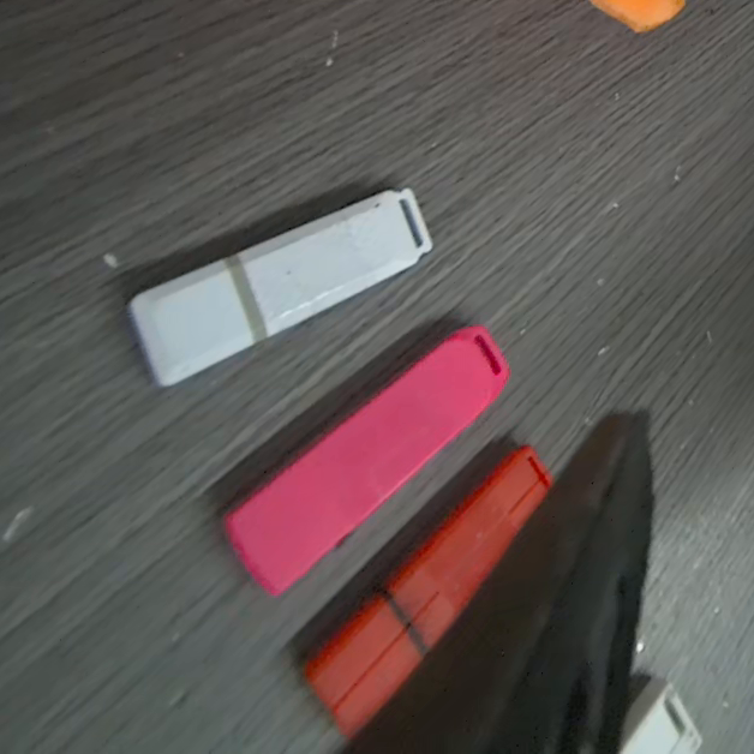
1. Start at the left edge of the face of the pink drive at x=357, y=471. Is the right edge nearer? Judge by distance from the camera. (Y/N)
N
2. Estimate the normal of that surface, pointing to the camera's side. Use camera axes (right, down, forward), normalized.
[0.29, -0.03, -0.96]
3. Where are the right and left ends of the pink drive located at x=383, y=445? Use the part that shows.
x=498, y=348 and x=244, y=564
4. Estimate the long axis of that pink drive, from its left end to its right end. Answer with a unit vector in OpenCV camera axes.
[0.79, -0.56, 0.25]
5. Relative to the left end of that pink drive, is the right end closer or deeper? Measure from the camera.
deeper
